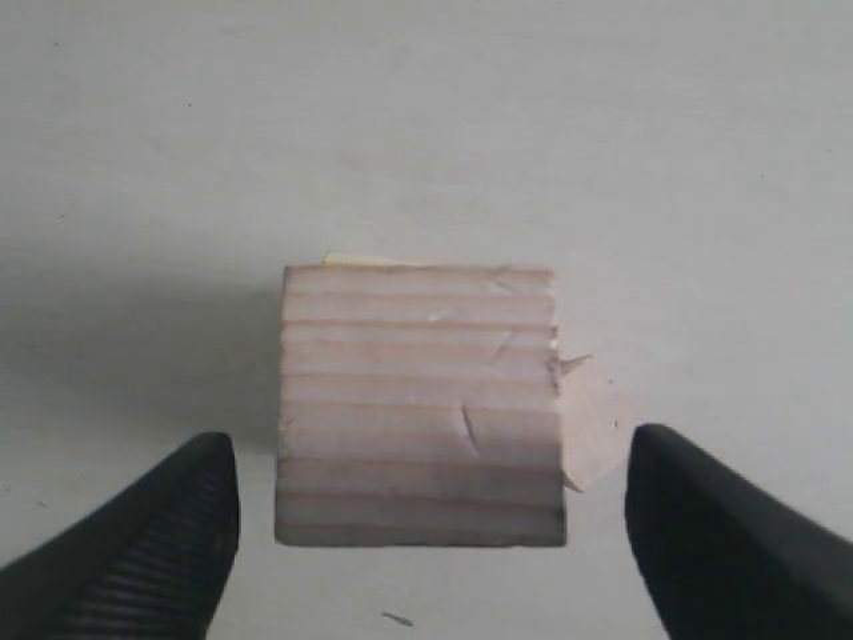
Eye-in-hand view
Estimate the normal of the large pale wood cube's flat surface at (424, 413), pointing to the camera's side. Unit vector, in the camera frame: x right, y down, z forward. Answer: x=0.03, y=-0.16, z=-0.99
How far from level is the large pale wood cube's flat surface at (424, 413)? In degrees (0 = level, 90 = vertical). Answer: 2°
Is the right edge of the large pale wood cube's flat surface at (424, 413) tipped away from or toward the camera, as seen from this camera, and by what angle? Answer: away by 1°
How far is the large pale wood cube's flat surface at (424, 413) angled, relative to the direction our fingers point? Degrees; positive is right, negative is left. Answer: 0
